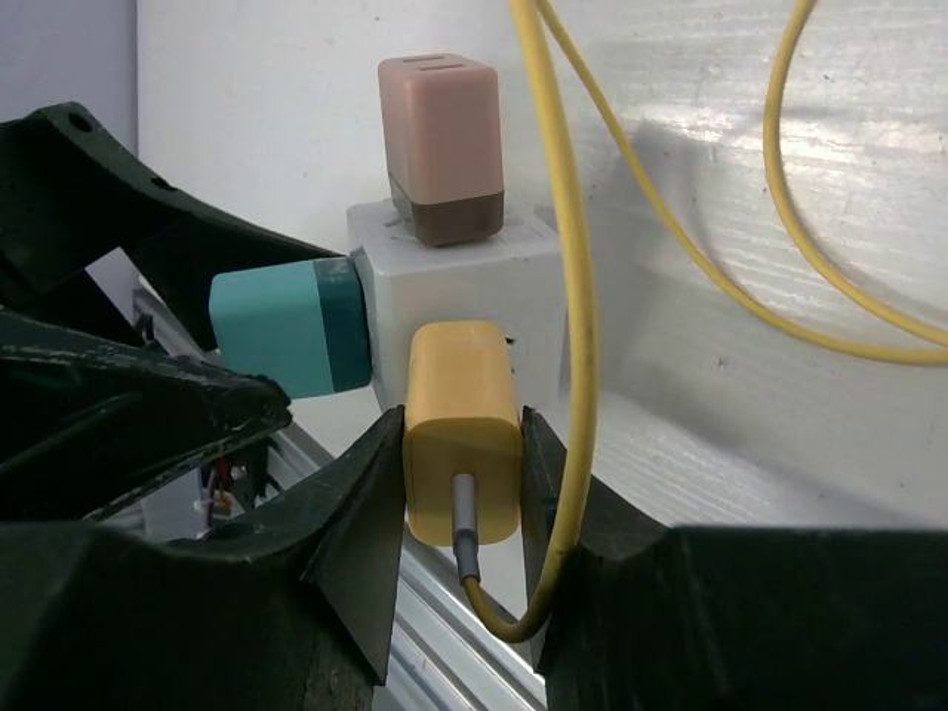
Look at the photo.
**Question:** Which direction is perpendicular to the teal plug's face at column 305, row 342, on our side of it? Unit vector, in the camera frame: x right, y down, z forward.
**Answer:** [0.19, 0.37, -0.91]

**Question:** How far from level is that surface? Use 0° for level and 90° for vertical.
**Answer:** 61 degrees

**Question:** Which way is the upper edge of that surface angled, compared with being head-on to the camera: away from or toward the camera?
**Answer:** Toward the camera

